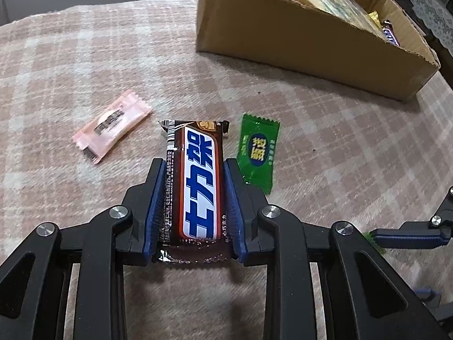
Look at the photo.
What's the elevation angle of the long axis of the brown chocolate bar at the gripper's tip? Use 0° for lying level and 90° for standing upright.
1°
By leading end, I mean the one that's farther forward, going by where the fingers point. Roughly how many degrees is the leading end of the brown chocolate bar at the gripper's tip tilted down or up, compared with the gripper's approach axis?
up by 37°
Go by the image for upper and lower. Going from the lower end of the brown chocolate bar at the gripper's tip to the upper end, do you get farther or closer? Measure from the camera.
farther
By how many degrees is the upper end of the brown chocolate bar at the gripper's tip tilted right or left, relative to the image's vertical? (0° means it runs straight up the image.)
right by 1°
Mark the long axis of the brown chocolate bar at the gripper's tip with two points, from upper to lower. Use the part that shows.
column 195, row 120 and column 193, row 263
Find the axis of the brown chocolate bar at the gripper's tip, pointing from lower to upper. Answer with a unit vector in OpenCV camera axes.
x=-0.05, y=-0.93, z=0.37
